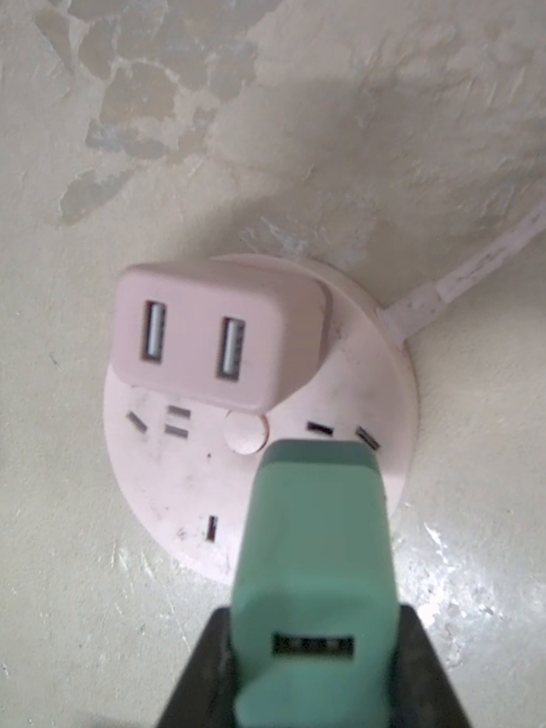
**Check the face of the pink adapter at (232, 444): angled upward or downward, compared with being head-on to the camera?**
downward

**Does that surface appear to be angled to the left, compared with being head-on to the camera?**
yes

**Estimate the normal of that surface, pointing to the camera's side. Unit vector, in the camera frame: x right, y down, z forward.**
x=-0.32, y=0.17, z=-0.93

